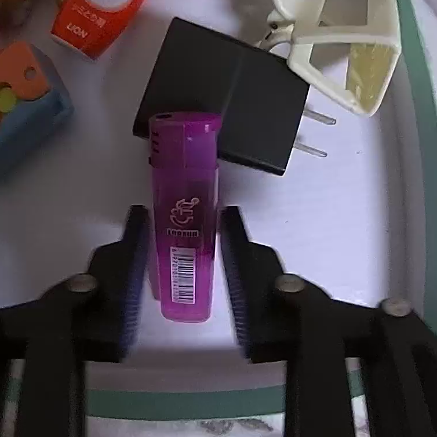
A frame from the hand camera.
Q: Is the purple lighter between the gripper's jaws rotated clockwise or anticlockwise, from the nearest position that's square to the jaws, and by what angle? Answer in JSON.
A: {"direction": "clockwise", "degrees": 1}
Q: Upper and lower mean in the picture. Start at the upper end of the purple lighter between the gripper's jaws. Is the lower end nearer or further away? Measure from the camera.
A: Further away.
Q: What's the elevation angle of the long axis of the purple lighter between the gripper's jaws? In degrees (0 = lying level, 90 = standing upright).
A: 23 degrees.
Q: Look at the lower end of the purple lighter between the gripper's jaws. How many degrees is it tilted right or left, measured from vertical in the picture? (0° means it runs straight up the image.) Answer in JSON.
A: {"direction": "left", "degrees": 1}
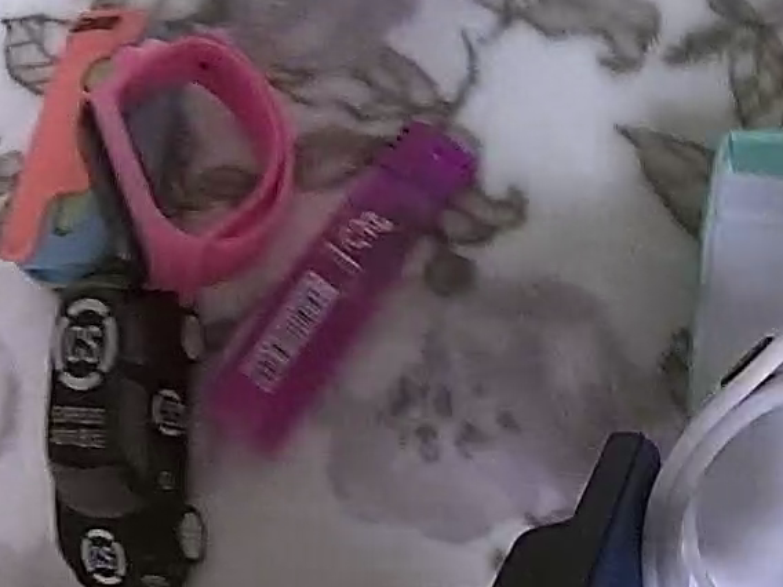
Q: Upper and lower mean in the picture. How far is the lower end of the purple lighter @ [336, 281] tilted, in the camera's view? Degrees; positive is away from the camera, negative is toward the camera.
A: -5
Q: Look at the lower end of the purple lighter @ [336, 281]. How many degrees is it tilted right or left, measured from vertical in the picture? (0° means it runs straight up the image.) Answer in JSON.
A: {"direction": "left", "degrees": 35}
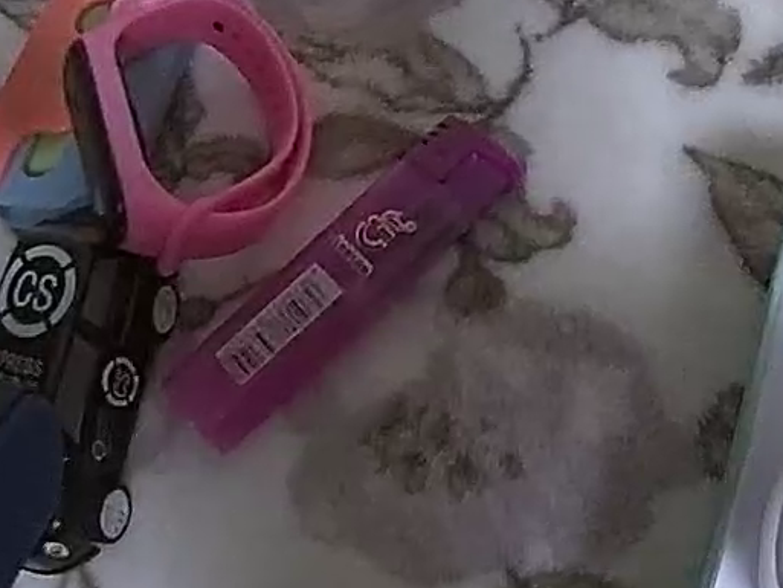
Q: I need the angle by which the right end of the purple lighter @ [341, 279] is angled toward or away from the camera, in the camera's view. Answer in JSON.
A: {"direction": "away", "degrees": 6}
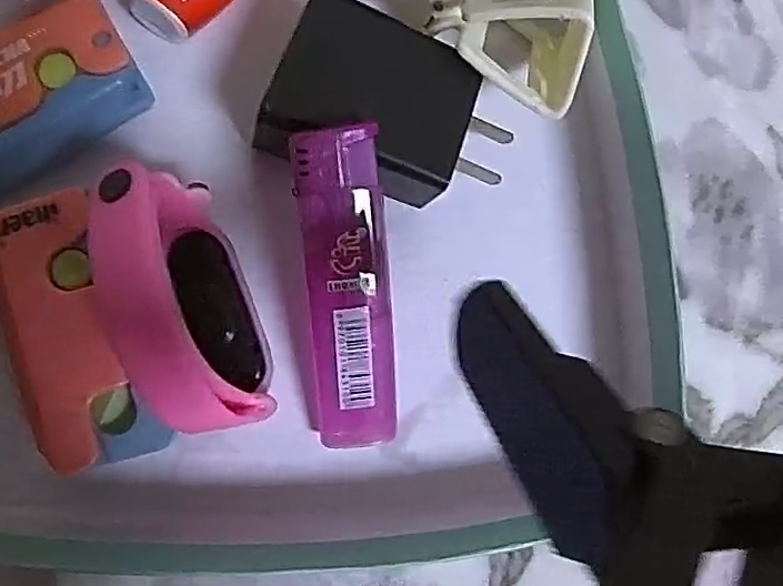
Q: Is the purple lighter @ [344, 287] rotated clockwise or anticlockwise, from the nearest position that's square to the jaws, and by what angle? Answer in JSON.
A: {"direction": "anticlockwise", "degrees": 7}
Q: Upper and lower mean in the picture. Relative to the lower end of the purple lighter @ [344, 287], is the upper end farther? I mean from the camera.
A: No.
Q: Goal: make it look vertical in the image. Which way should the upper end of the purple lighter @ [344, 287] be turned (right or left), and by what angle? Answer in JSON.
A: {"turn": "right", "degrees": 4}
